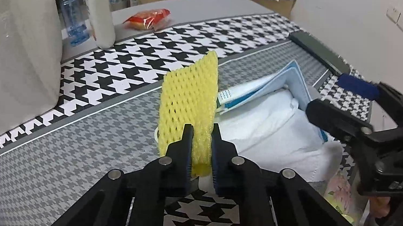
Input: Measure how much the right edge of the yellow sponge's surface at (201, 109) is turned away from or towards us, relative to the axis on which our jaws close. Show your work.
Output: Normal (right, down, forward): (-0.44, -0.50, -0.75)
Line between the fingertips: (1.00, 0.00, 0.02)
Result: 27 degrees towards
